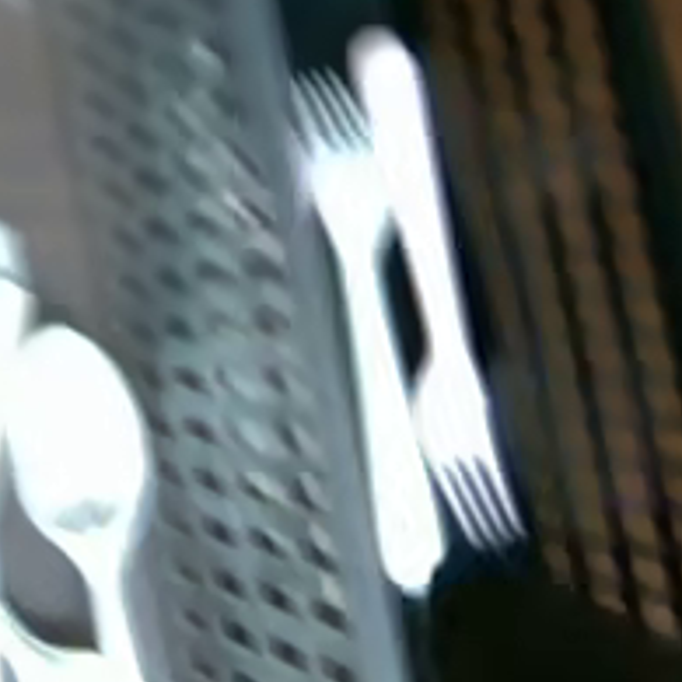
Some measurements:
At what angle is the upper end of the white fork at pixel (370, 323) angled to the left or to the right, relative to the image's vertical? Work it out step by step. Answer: Ends: upper (326, 71); lower (416, 593)
Result: 10 degrees left
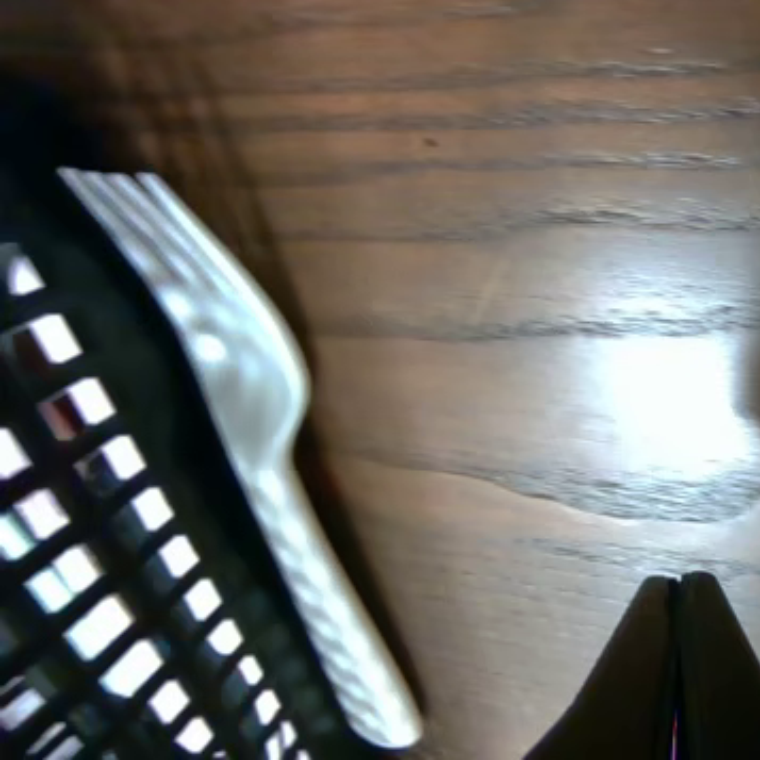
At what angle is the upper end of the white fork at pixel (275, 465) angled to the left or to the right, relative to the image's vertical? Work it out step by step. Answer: Ends: upper (150, 155); lower (394, 755)
Result: 22 degrees left
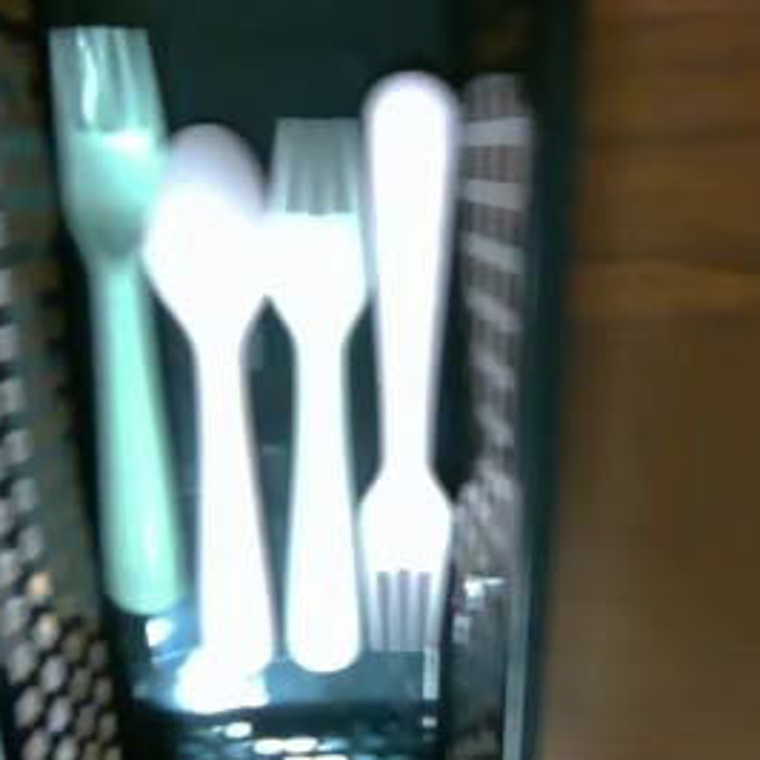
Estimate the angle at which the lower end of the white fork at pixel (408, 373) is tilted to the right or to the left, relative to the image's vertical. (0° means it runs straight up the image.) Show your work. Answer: Ends: lower (406, 650); upper (410, 72)
Result: 0 degrees
